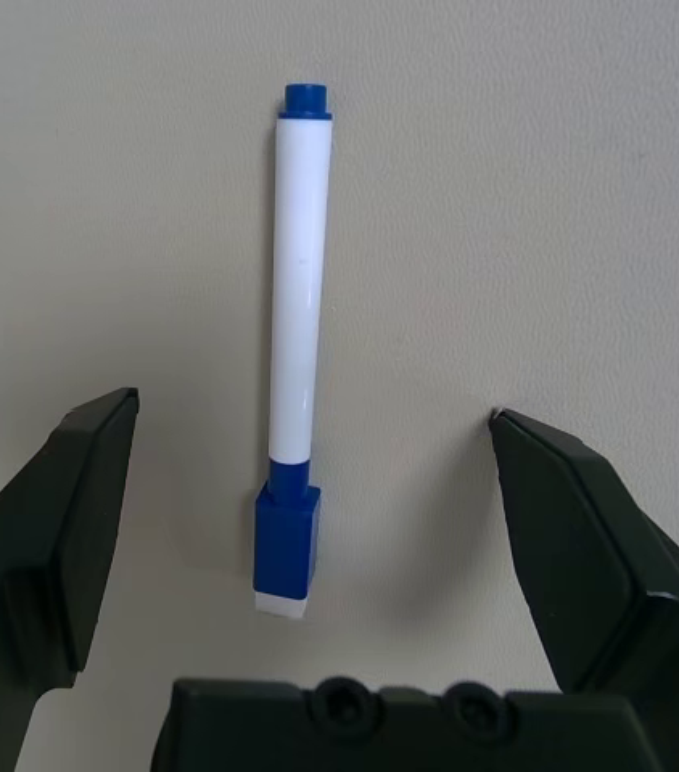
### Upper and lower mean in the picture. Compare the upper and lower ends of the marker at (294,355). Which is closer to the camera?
upper

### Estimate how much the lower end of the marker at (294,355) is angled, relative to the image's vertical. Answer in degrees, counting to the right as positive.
-2

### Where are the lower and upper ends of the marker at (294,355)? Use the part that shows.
(282,616) and (305,84)

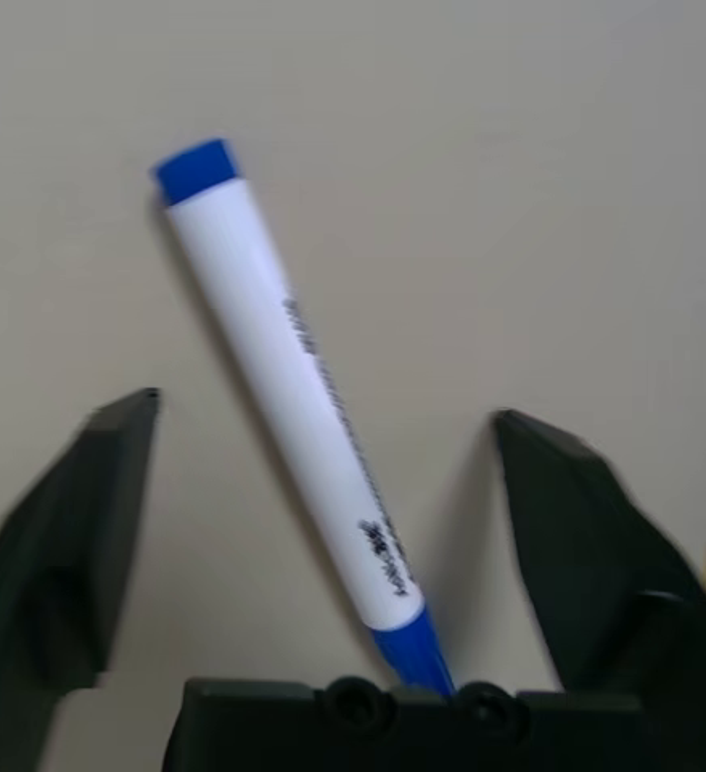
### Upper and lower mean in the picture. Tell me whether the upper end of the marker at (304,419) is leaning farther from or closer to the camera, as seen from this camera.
closer

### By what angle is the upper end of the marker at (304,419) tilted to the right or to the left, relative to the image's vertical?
24 deg left

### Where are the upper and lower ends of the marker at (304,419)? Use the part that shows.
(185,152) and (429,702)

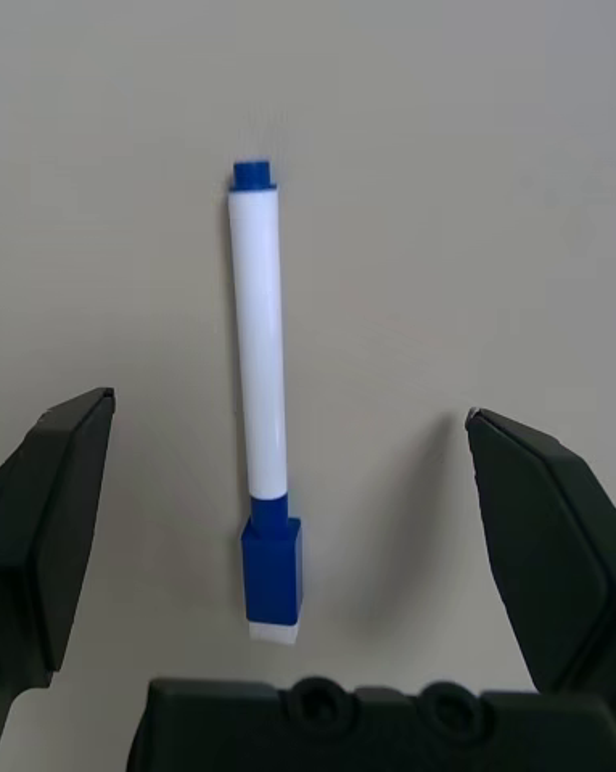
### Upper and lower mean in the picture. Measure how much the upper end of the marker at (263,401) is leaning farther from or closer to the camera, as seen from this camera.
21 deg closer

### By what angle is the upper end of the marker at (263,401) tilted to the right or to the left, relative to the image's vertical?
3 deg left

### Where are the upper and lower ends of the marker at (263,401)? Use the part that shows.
(251,161) and (276,644)

